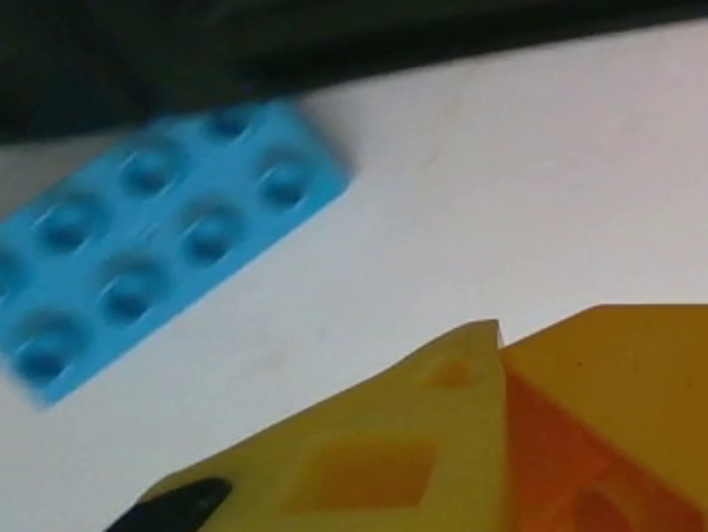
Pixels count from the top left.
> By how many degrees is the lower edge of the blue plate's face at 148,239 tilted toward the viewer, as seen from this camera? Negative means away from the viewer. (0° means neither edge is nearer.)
-15
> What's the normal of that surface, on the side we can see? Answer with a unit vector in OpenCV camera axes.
[-0.03, 0.29, -0.96]
